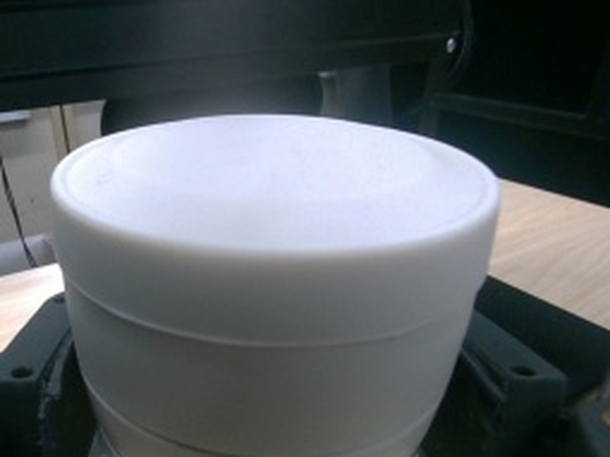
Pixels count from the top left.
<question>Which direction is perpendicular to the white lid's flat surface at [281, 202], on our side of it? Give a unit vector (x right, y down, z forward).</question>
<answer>(0.09, -0.90, -0.43)</answer>
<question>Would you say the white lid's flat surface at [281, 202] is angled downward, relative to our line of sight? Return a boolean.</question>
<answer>False</answer>
